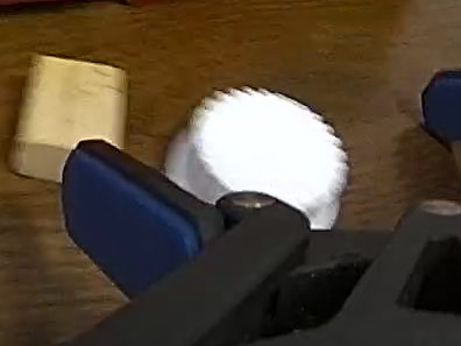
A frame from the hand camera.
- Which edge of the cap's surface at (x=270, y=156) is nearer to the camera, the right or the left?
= The left edge
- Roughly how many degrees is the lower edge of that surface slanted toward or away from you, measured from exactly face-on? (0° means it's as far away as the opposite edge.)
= 51 deg toward me
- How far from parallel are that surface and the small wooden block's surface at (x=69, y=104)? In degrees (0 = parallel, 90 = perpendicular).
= 9 deg
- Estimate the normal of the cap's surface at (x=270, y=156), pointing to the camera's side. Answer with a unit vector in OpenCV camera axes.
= x=0.16, y=-0.75, z=-0.64
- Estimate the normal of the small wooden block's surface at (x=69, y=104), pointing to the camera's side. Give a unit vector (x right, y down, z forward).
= x=0.30, y=-0.68, z=-0.67
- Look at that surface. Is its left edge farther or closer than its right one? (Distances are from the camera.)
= Closer
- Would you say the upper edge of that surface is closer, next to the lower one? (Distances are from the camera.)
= No
